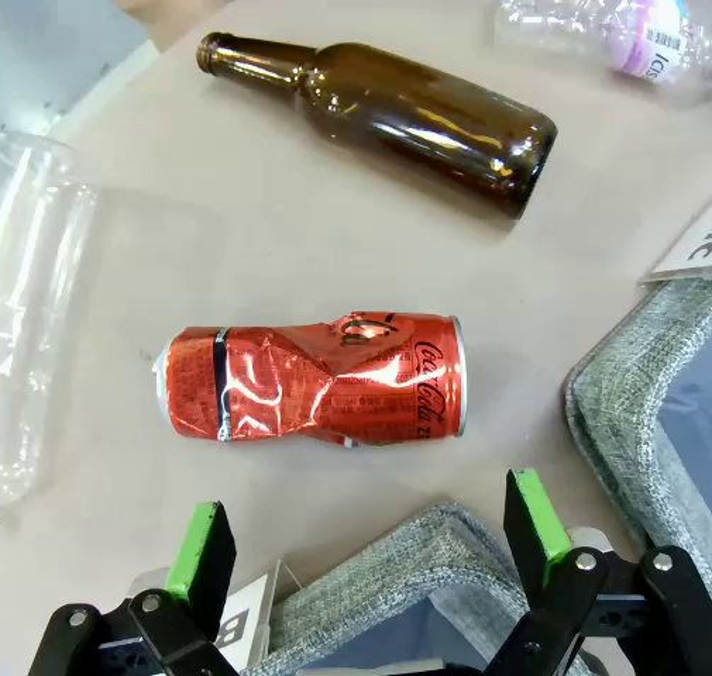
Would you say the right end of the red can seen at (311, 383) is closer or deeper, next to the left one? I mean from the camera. closer
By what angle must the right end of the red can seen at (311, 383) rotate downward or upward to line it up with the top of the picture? turn it downward by 2°
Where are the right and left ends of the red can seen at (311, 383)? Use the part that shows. (466, 377) and (157, 387)
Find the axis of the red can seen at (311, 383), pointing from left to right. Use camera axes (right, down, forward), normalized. x=0.99, y=-0.05, z=-0.10
